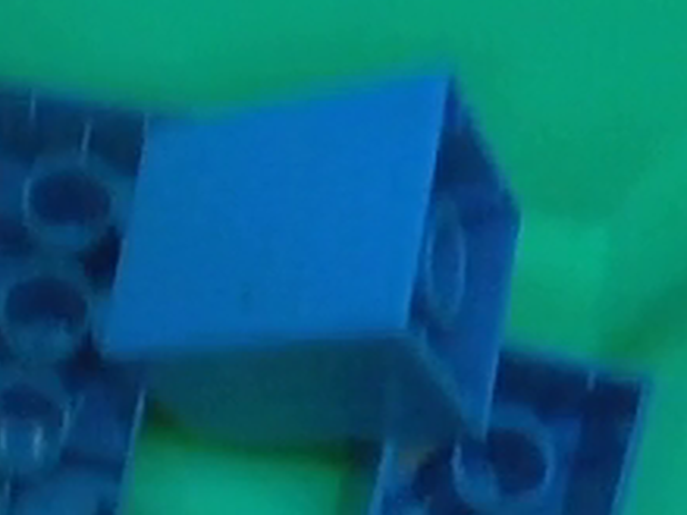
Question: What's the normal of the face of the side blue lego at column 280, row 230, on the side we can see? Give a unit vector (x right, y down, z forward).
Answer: x=-0.34, y=-0.44, z=-0.83

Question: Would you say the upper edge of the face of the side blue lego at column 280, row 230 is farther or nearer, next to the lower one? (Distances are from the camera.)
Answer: farther

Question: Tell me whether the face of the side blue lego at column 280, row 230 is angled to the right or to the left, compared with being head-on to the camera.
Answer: left

